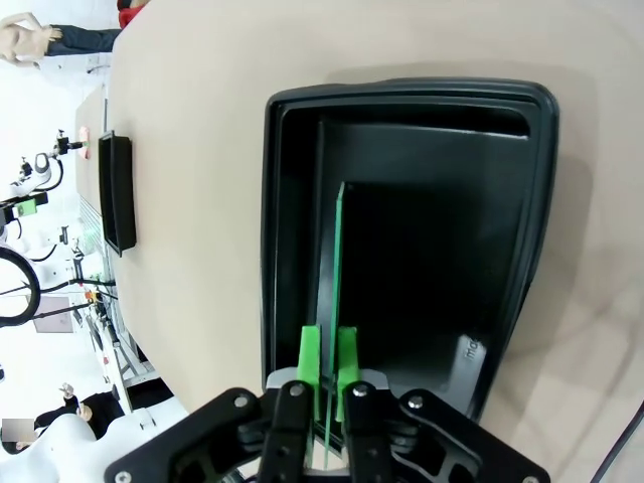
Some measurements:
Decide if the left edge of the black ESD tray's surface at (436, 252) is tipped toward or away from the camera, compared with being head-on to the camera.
away from the camera
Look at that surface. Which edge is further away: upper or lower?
the lower edge
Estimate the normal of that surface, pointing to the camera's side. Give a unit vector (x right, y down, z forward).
(-0.71, 0.14, -0.69)
